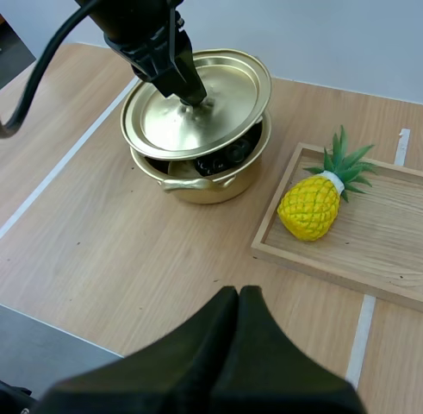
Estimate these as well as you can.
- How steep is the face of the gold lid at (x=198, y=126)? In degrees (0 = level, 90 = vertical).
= 4°.
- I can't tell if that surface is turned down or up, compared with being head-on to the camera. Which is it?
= Up.
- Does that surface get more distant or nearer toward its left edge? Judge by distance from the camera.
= More distant.
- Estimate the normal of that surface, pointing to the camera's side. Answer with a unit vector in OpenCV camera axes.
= (-0.28, -0.51, -0.81)
